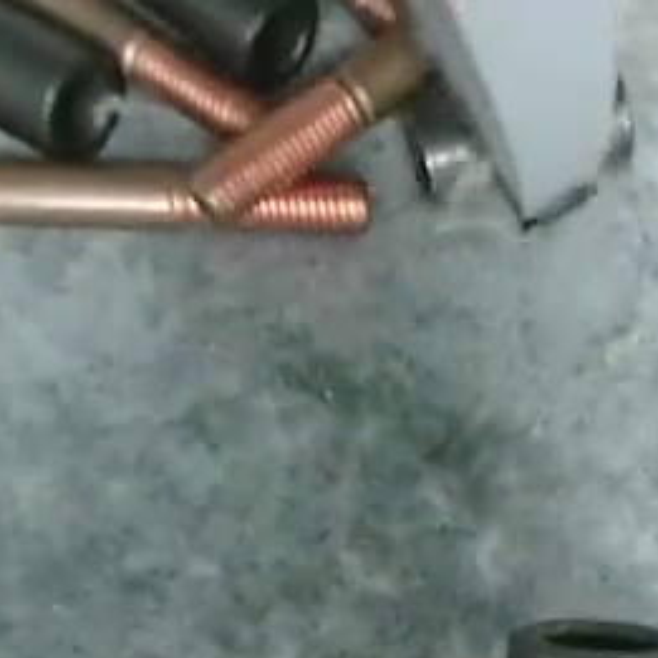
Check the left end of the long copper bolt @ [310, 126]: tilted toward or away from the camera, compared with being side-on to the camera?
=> toward
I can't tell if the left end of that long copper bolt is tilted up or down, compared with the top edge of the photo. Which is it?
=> down
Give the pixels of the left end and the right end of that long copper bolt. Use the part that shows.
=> [199, 202] and [420, 50]
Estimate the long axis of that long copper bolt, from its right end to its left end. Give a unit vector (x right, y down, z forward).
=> [-0.79, 0.60, -0.12]
